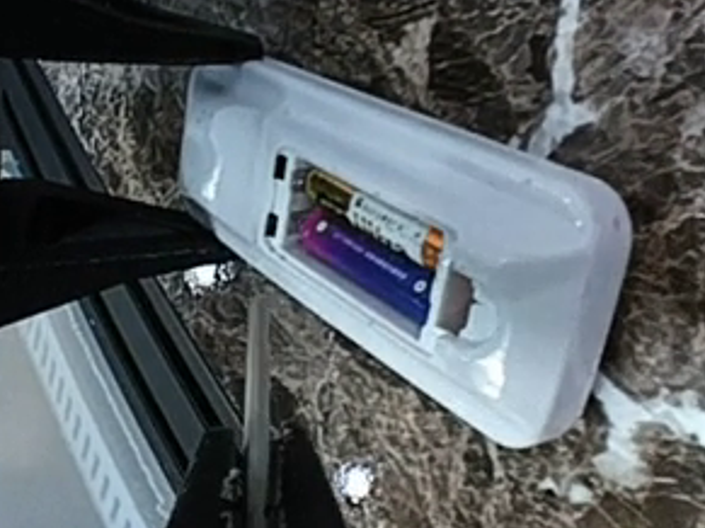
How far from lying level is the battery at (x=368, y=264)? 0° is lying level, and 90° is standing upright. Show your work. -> Ends: left (x=300, y=222); right (x=436, y=306)
Axis, right to left (right, down, forward): (-0.62, -0.40, 0.68)
Up: (-0.76, 0.12, -0.64)
Result: 1 degree.
